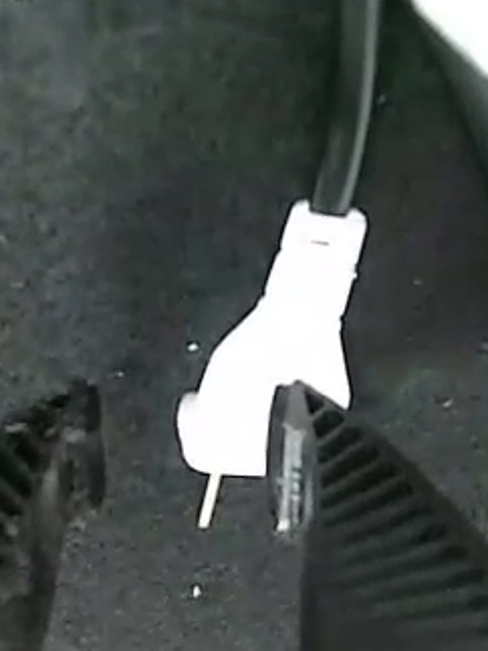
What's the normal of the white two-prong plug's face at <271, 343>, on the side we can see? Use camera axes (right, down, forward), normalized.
[0.09, 0.66, -0.75]
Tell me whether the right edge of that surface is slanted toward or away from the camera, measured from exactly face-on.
away from the camera
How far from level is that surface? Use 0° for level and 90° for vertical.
1°
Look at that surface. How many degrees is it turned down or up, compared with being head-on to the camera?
43° down
